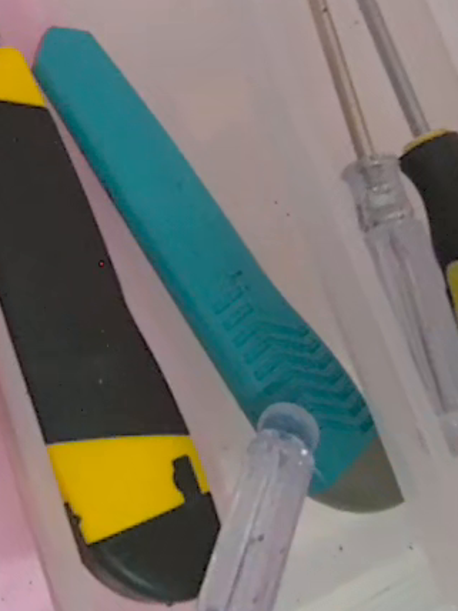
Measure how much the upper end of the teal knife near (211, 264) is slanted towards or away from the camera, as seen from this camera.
Towards by 3°.
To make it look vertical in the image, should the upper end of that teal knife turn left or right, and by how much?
Turn it right by 37°.
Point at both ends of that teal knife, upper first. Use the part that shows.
(40, 39) and (395, 504)
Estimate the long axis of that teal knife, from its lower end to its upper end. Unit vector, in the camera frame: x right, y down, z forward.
[-0.62, -0.78, -0.08]
